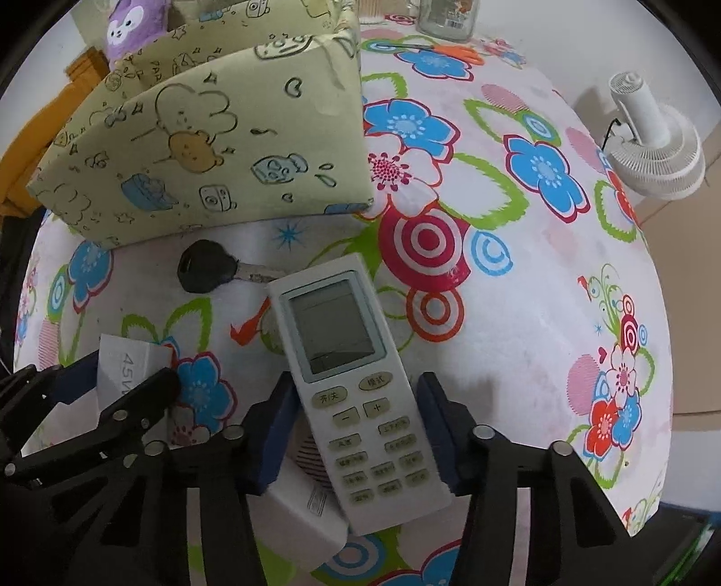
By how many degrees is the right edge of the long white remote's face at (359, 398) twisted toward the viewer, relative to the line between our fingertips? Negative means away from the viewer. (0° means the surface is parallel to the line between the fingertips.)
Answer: 1
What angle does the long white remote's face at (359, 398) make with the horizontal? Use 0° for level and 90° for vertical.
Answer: 1°.
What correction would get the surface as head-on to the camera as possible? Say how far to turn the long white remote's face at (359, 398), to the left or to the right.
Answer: Turn it to the right by 1°.
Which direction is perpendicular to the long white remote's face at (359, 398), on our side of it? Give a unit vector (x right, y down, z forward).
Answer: [-0.01, -0.29, -0.96]
